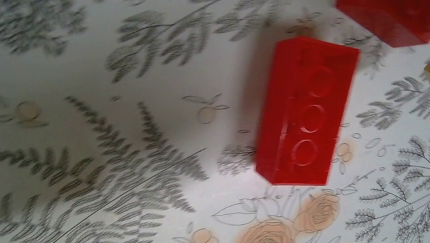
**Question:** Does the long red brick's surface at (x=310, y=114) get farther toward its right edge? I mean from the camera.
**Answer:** yes

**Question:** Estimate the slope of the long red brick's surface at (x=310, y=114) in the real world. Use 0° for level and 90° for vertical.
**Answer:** 3 deg

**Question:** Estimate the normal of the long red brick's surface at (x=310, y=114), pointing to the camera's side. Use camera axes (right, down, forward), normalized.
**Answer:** (0.25, 0.14, -0.96)

